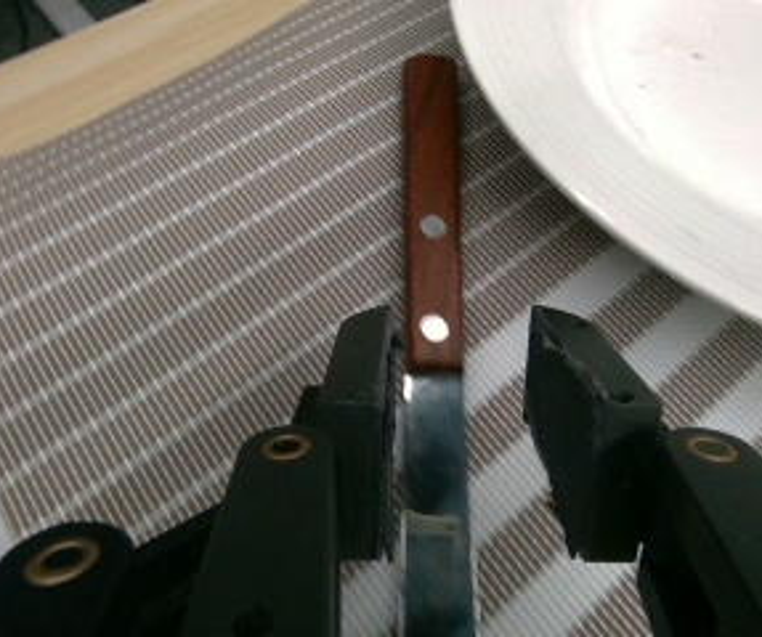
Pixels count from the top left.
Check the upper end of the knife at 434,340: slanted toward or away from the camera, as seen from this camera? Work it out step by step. Ends: upper 428,56; lower 440,635
Axis, lower to upper (right, down, forward): (0.02, -0.93, 0.37)
Result: Away.
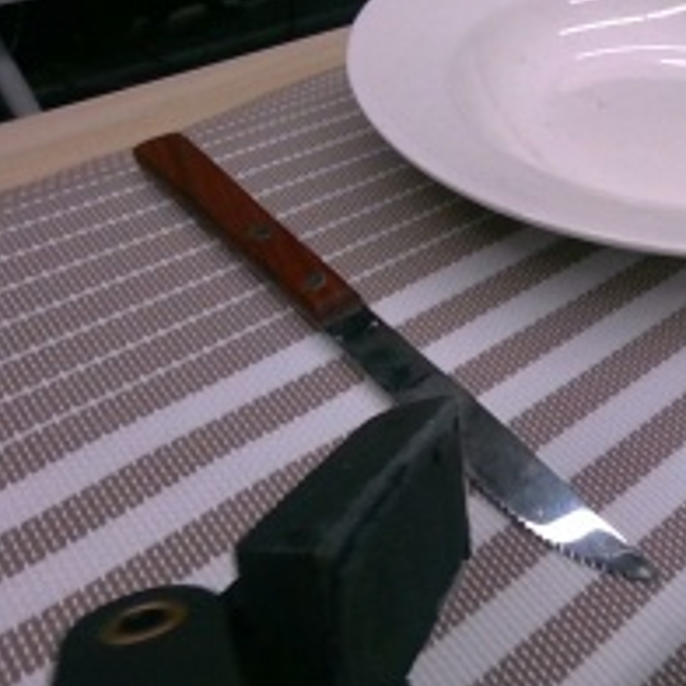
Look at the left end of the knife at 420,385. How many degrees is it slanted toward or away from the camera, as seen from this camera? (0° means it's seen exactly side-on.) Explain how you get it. Ends: left 152,136; right 643,590
Axis, right to left (right, down, forward): (-0.55, -0.56, 0.62)
Result: 38 deg away.
